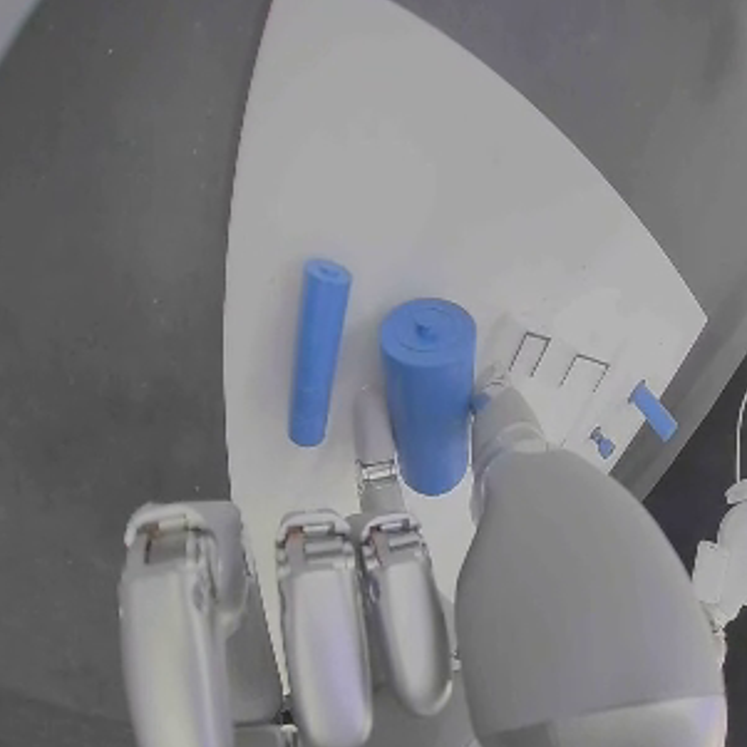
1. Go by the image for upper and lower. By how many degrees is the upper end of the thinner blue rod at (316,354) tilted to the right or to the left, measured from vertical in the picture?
to the right by 7 degrees
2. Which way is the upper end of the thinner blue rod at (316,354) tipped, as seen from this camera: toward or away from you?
toward me
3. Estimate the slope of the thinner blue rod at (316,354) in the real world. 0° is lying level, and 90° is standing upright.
5 degrees
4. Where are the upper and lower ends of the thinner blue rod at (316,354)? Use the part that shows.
(330,261) and (306,446)
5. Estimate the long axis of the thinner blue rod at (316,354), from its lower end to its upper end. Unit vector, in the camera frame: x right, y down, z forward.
x=0.23, y=-0.81, z=-0.54
